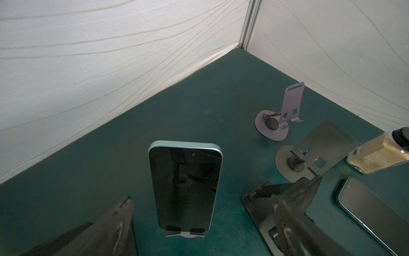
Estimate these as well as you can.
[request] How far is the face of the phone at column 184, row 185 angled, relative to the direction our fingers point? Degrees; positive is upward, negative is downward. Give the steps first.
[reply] Normal (right, down, forward): x=0.01, y=0.54, z=-0.84
Fingers: x=-0.03, y=-0.48, z=0.88
Result: -4
